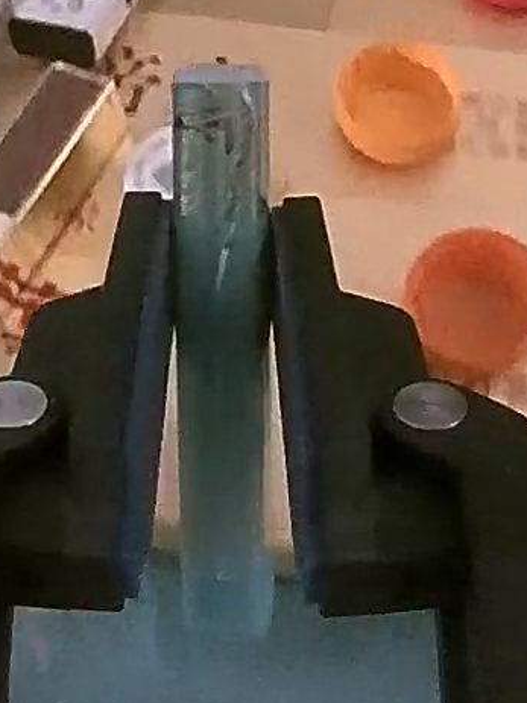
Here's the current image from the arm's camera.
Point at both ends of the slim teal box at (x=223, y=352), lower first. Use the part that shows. (x=230, y=636) and (x=216, y=64)
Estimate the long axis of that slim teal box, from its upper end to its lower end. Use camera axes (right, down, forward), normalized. [0.02, 0.97, 0.24]
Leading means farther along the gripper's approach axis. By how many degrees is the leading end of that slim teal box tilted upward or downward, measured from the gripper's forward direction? Up by 66°.
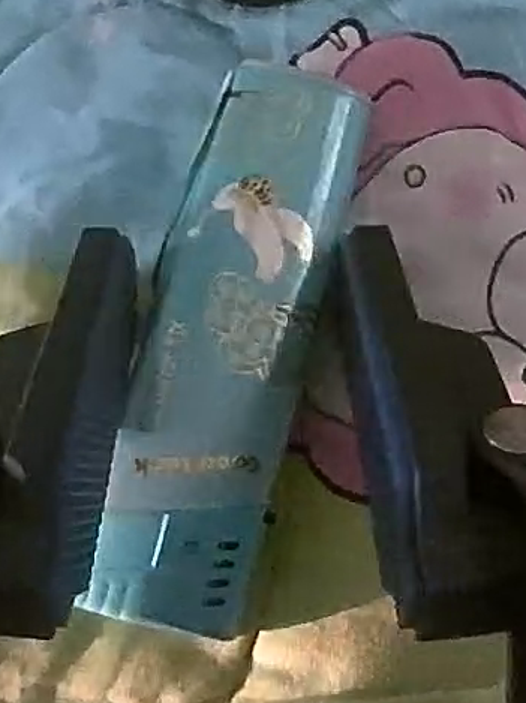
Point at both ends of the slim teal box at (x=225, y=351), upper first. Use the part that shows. (x=305, y=73) and (x=142, y=625)
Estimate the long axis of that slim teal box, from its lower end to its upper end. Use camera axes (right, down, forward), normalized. [0.25, -0.94, 0.23]
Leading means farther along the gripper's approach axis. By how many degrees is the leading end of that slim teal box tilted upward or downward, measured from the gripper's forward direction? Up by 41°.
